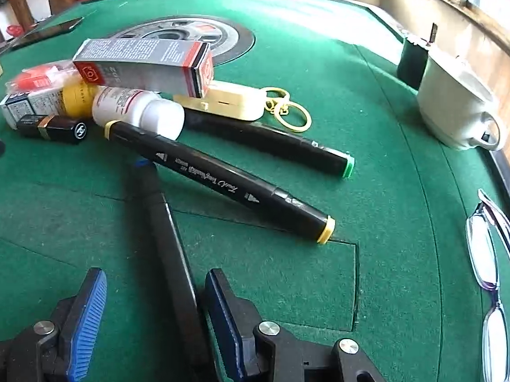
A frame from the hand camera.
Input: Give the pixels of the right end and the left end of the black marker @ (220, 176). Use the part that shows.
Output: (331, 234) and (105, 126)
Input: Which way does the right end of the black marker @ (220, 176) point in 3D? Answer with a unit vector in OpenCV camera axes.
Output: x=0.90, y=0.43, z=-0.11
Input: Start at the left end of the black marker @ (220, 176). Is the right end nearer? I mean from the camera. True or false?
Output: True.
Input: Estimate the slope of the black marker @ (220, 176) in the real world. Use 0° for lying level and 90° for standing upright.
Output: 6°.
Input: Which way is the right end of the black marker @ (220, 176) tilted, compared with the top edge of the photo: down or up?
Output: Down.
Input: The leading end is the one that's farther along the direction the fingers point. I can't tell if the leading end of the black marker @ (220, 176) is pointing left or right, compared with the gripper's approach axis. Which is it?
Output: Left.
